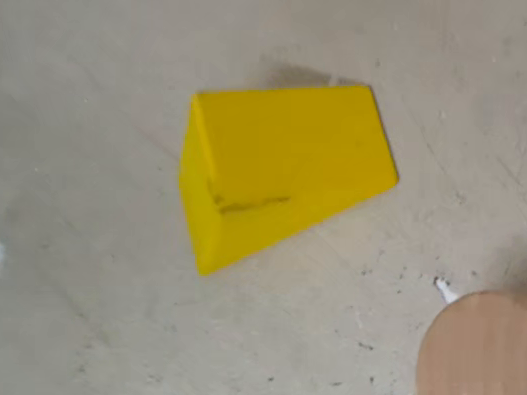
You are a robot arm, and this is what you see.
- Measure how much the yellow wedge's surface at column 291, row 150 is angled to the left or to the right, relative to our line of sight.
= right by 14°
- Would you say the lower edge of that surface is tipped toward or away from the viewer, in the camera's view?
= toward
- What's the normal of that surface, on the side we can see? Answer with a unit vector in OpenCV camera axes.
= [0.19, -0.37, -0.91]
